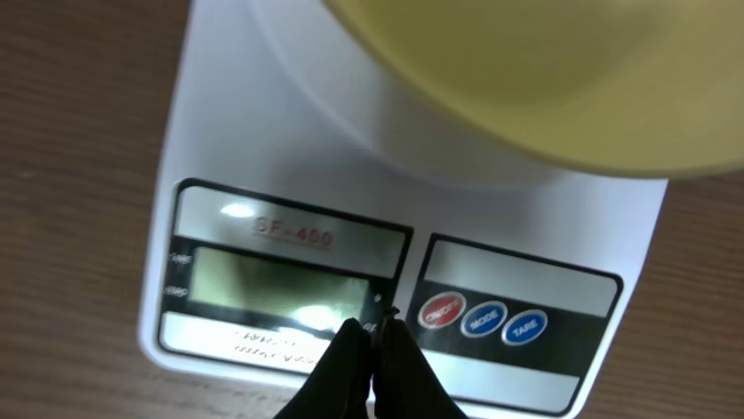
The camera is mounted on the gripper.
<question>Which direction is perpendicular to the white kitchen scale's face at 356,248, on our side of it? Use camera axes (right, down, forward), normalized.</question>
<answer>(0.07, 0.22, -0.97)</answer>
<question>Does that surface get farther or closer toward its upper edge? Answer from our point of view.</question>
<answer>closer</answer>
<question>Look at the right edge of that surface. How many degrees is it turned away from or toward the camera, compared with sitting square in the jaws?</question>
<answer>away from the camera by 5°</answer>
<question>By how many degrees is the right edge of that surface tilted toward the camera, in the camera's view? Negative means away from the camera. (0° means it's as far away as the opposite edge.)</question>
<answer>-2</answer>
